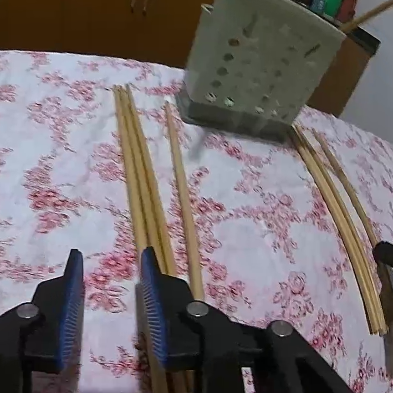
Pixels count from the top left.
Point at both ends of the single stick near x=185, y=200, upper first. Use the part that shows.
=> x=165, y=101 and x=198, y=300
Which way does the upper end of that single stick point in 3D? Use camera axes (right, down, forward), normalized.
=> [-0.16, -0.77, 0.61]
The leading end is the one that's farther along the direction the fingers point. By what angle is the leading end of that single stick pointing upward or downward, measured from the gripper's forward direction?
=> Upward by 33°
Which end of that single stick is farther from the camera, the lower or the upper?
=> The upper end
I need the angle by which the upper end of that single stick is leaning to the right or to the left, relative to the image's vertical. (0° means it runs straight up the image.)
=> To the left by 9°
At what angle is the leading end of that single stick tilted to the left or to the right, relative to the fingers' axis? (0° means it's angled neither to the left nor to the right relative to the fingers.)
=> To the right by 2°
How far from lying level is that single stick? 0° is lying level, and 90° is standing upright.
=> 1°
